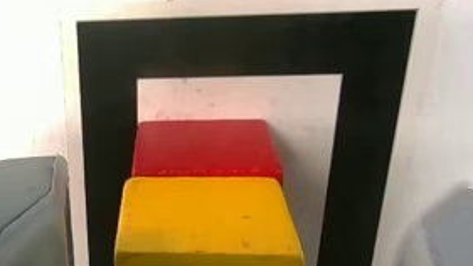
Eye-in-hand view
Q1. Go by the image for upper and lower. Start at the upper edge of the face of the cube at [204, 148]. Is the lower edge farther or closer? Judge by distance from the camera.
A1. Closer

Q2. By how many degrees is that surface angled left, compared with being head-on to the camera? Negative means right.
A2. -3

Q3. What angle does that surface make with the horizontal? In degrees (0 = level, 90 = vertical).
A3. 90 deg

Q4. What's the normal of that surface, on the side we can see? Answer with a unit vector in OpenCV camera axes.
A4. [0.04, -0.94, -0.34]

